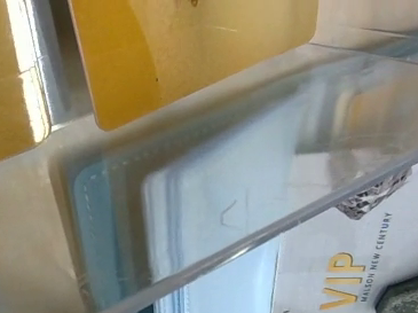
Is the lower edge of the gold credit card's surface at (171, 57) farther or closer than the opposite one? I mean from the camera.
farther
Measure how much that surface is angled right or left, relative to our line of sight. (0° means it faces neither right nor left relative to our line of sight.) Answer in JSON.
{"direction": "right", "degrees": 37}
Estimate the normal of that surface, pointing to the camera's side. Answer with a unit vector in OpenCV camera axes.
(0.65, 0.30, -0.70)
